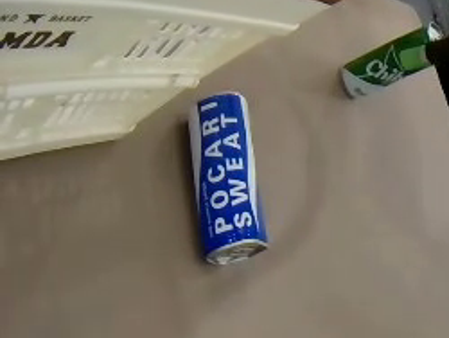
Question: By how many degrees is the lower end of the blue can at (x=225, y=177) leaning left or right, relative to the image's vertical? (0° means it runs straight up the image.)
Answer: 6 deg right

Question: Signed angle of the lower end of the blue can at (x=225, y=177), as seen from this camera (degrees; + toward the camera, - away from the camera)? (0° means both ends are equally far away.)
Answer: 22

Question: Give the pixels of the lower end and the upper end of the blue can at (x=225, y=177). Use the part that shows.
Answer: (x=236, y=261) and (x=217, y=93)

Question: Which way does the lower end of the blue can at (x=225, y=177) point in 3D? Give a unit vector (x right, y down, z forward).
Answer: (0.13, 0.91, -0.39)

